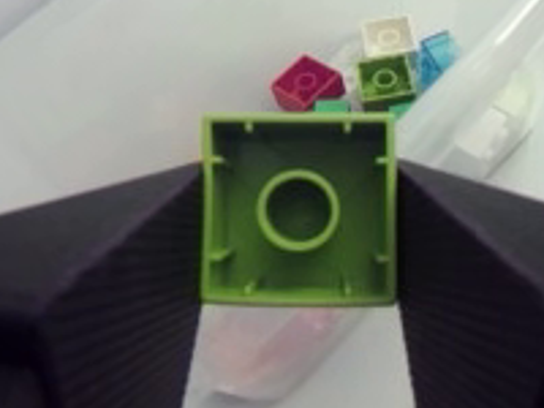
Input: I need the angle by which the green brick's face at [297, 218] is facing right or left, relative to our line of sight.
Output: 5° left.
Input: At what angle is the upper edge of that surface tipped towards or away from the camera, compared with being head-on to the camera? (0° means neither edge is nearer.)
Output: 3° away.
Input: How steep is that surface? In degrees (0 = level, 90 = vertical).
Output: 24°.
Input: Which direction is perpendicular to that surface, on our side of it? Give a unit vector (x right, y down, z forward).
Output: (-0.13, -0.07, -0.99)
